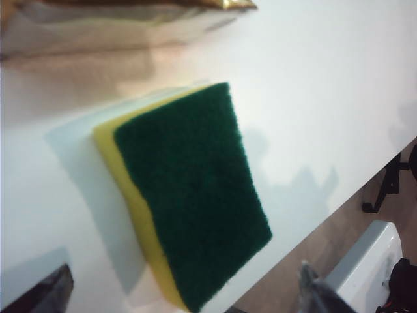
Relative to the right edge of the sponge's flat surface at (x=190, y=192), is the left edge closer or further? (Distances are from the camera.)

Closer.

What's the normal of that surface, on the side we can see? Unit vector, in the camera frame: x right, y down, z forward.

[0.62, 0.04, -0.78]

